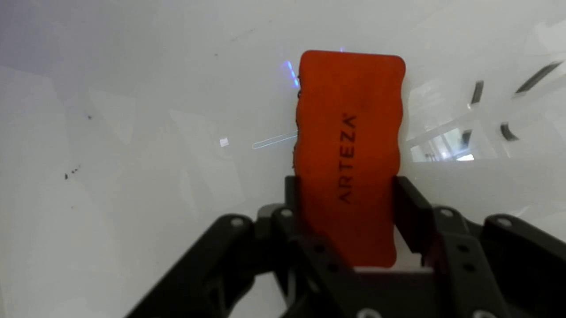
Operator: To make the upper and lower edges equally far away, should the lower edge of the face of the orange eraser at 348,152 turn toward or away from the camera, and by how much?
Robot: Turn it 6° away from the camera
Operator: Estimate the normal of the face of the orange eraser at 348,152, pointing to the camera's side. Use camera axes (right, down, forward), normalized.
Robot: x=0.01, y=-0.09, z=-1.00
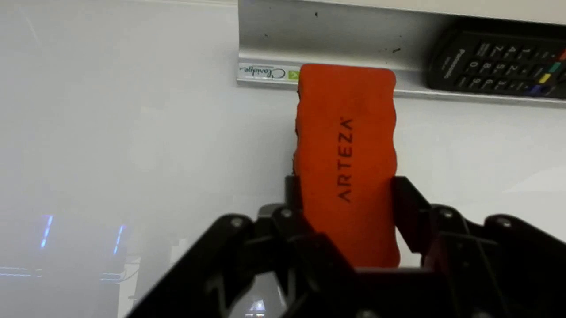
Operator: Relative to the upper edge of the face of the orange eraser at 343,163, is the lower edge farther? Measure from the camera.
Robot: No
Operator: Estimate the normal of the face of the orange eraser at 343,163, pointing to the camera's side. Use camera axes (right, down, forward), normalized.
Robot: x=0.05, y=-0.24, z=-0.97
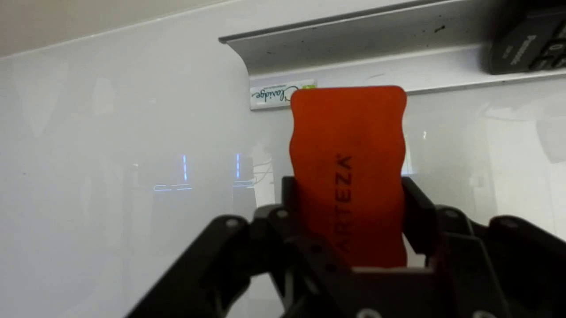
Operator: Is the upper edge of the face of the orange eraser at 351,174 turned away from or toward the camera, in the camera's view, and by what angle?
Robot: 4° toward
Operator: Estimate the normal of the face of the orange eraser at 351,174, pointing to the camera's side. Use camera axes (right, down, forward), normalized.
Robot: x=-0.17, y=0.02, z=-0.99
